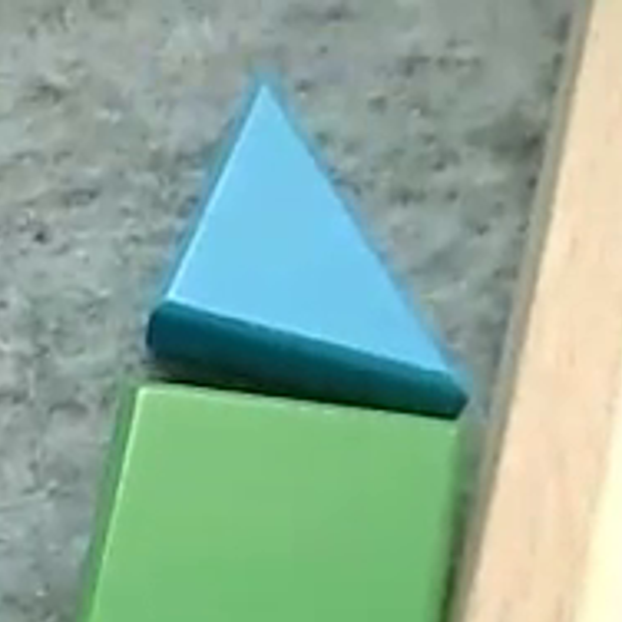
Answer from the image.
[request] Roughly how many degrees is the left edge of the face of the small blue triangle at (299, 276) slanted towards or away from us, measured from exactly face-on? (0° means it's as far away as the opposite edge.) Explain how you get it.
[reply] Normal (right, down, forward): x=0.16, y=-0.53, z=-0.83
Result: Towards us by 11 deg.
